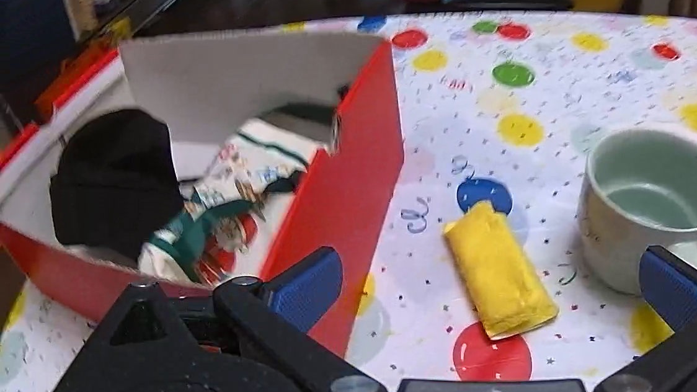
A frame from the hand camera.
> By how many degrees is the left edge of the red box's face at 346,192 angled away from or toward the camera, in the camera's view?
69° toward.
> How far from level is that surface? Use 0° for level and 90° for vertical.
89°.
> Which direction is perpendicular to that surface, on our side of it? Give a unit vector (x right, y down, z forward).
(0.93, 0.07, -0.35)
